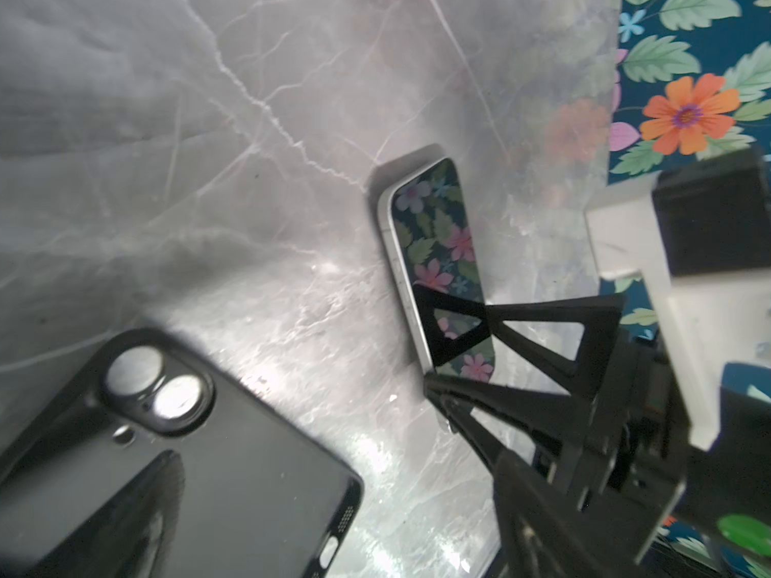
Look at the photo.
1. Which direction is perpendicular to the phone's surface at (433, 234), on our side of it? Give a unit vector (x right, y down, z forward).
x=0.67, y=0.13, z=-0.73
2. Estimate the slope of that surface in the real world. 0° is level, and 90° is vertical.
7°.
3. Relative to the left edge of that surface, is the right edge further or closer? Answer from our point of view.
Further.
